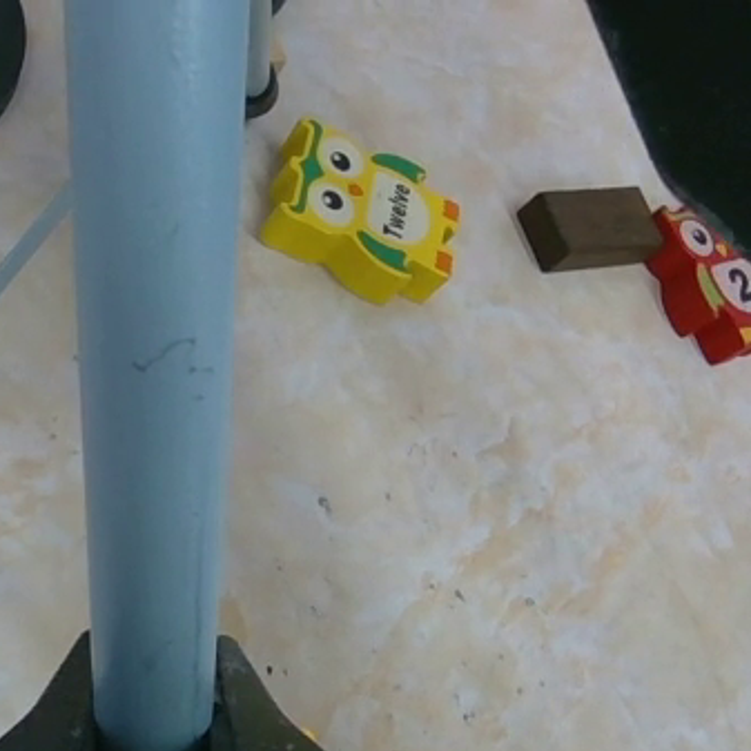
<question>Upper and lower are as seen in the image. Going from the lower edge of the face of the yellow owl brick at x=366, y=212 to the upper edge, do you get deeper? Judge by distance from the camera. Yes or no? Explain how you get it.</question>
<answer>Normal (right, down, forward): [0.50, -0.44, -0.74]
Result: yes</answer>
